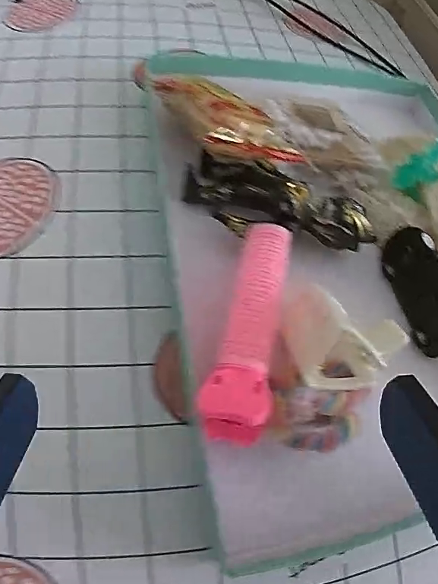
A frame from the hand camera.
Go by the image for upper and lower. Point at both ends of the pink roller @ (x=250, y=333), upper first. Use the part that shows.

(x=273, y=224) and (x=225, y=442)

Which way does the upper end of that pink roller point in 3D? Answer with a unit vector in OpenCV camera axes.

(0.22, -0.77, 0.61)

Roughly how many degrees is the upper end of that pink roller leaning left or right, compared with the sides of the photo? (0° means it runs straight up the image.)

12° right.

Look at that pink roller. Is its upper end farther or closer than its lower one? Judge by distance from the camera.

Farther.

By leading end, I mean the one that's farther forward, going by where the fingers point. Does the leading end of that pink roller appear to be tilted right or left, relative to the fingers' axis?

Right.

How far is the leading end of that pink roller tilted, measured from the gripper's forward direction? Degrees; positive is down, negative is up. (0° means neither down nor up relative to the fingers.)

-32

